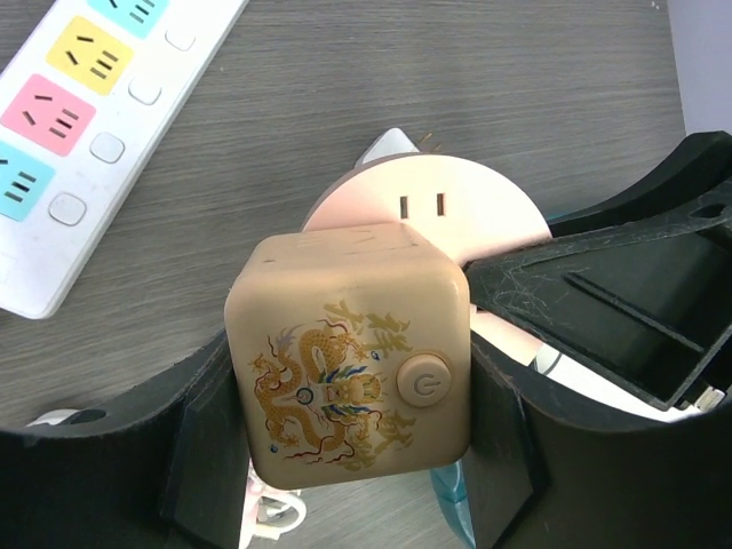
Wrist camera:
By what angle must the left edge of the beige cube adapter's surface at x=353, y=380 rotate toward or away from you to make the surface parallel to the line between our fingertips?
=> turn it away from me by 6 degrees
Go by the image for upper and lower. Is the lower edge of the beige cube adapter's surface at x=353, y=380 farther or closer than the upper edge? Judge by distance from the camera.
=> farther
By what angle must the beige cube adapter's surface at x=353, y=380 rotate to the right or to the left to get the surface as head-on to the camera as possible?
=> turn it to the left by 5 degrees
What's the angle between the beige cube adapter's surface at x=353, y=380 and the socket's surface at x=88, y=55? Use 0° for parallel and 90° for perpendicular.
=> 24 degrees
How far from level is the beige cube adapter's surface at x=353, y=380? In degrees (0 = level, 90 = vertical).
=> 24 degrees
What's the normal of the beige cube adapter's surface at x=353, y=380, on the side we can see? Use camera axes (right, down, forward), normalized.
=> (0.11, 0.22, -0.97)
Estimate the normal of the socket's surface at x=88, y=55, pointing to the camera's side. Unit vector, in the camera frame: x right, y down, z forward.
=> (0.44, -0.02, -0.90)
